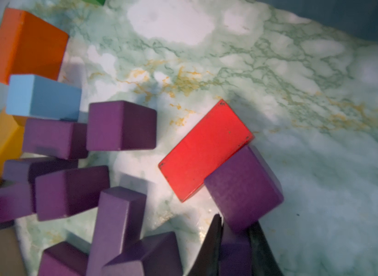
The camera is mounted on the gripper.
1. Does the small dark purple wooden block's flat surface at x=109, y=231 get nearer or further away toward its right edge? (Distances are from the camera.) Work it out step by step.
Normal (right, down, forward): [-0.48, -0.08, -0.87]
Result: Nearer
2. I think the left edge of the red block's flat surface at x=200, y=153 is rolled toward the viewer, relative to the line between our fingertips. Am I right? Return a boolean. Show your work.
Normal (right, down, forward): [-0.46, -0.05, -0.89]
Line between the fingertips: [0.97, 0.01, -0.26]
Result: False
